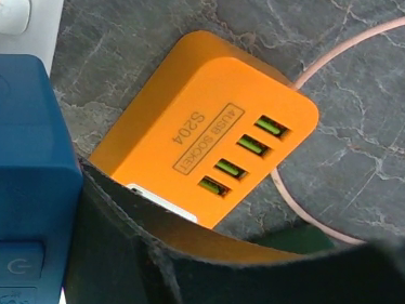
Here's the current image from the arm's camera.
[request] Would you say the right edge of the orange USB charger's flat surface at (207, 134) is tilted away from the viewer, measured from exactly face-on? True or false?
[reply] true
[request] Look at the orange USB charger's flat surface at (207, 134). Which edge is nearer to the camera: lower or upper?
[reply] upper
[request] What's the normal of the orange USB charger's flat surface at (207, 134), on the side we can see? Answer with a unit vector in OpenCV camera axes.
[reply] [0.26, 0.50, -0.83]
